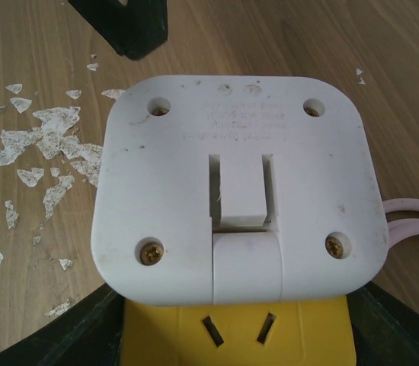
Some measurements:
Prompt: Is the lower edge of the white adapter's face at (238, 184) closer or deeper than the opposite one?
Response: Closer.

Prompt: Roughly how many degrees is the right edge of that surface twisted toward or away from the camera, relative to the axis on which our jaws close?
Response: 5° away.

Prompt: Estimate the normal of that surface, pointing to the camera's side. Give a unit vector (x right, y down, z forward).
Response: (-0.01, -0.37, -0.93)

